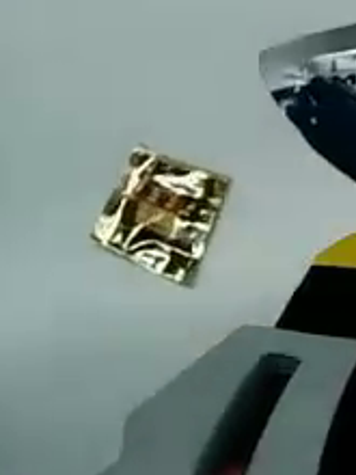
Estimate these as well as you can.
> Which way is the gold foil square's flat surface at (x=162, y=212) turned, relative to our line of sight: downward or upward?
up
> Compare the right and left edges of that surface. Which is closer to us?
right
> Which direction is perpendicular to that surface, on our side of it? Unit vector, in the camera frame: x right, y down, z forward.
(-0.35, -0.36, -0.86)
